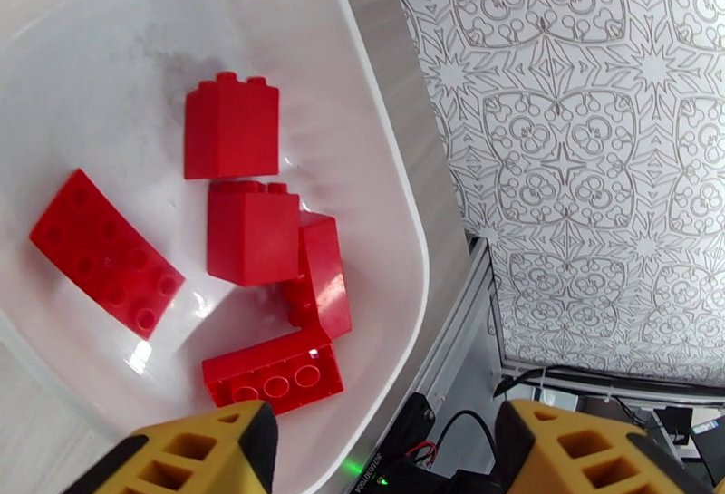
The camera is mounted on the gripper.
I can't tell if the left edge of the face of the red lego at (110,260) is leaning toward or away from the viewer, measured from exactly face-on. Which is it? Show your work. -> Normal (right, down, forward): x=0.80, y=0.09, z=-0.59
Result: toward
